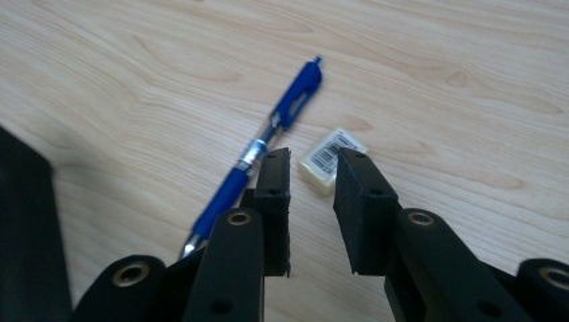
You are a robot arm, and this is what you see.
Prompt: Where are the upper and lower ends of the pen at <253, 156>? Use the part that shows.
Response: <323, 60> and <180, 256>

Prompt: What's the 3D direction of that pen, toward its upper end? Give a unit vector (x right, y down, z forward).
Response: [0.52, -0.77, 0.37]

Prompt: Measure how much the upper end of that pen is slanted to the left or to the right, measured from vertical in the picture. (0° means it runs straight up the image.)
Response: 36 degrees right.

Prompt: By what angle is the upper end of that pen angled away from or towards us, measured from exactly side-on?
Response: 22 degrees away.

